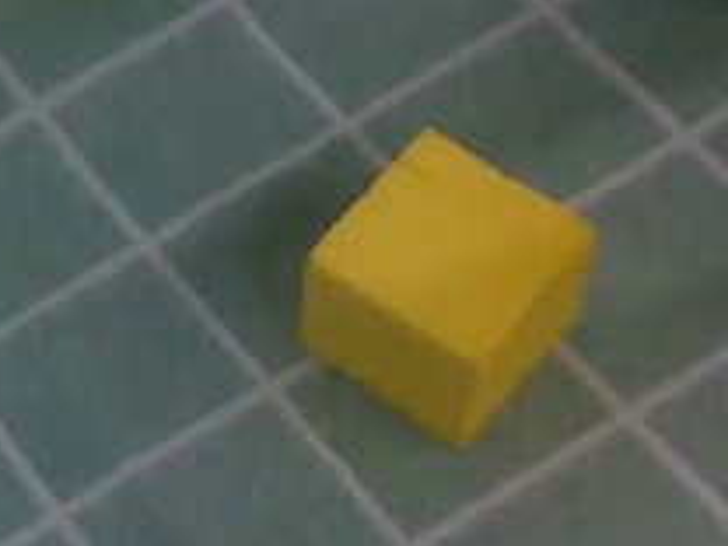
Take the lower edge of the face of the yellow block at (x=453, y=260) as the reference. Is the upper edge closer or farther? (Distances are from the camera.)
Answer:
Farther.
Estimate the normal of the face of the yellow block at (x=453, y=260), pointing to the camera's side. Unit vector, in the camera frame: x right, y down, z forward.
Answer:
x=0.04, y=-0.48, z=-0.87
